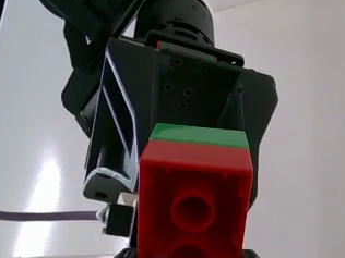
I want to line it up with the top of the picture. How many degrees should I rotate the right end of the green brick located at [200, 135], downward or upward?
turn it 6 deg up

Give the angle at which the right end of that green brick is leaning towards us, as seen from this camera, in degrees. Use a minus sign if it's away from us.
3

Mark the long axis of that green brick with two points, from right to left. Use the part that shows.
[249, 140] and [151, 131]

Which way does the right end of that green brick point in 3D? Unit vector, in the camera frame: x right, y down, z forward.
[0.99, 0.09, -0.12]

